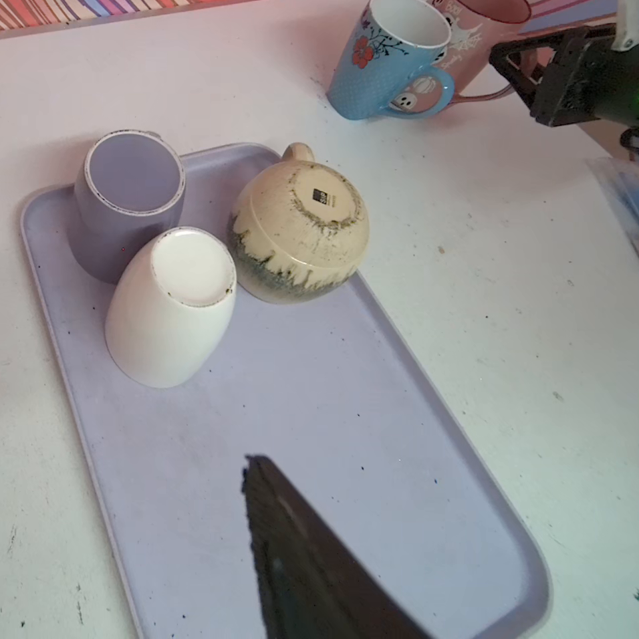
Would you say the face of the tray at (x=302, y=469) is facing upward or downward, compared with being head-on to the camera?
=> Up.
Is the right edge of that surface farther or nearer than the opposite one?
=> Farther.
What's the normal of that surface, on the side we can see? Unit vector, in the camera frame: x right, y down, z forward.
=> [0.48, -0.39, -0.79]
